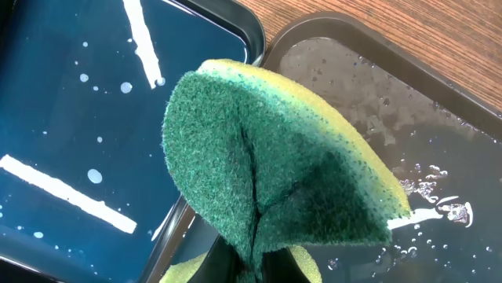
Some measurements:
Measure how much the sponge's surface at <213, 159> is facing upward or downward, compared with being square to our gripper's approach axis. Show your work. Normal (right, down, forward): x=-0.21, y=0.03, z=-0.98
Fingers: x=0.01, y=-0.44, z=0.90
Result: Up by 24°.
